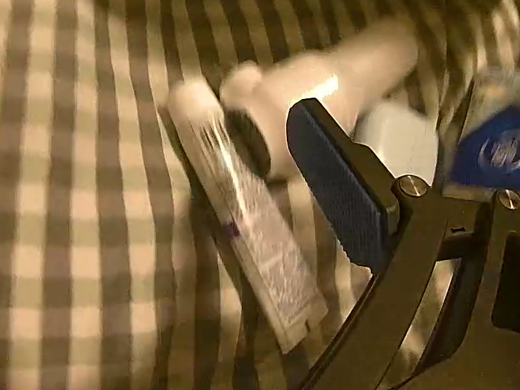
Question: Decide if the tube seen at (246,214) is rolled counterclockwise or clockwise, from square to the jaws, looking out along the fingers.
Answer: CCW

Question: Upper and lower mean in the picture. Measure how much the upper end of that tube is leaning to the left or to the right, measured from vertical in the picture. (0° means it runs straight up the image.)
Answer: left by 27°

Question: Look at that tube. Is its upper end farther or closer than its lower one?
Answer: closer

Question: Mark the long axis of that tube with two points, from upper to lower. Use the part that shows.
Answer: (179,83) and (310,340)

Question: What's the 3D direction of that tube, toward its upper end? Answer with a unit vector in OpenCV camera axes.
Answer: [-0.46, -0.88, -0.10]

